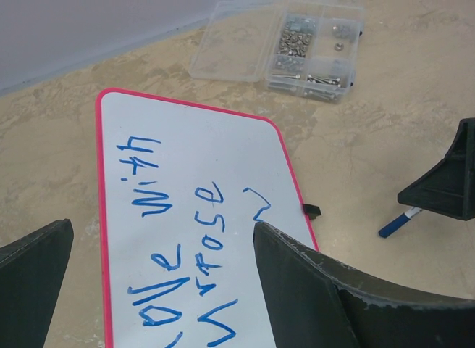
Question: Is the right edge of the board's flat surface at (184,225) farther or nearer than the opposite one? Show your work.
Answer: Normal (right, down, forward): x=0.57, y=-0.44, z=-0.69
Result: Farther.

